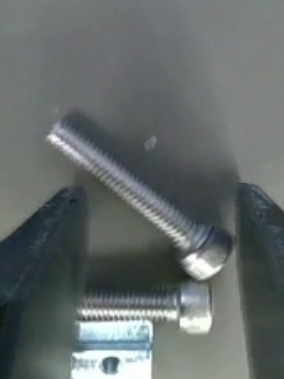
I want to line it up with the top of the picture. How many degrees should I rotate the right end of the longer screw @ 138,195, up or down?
Turn it 39 degrees up
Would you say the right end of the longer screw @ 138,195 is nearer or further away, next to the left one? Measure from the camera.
Further away
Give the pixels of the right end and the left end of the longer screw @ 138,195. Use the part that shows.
224,265 and 53,127
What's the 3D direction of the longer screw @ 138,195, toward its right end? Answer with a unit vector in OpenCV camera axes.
(0.76, 0.61, 0.22)
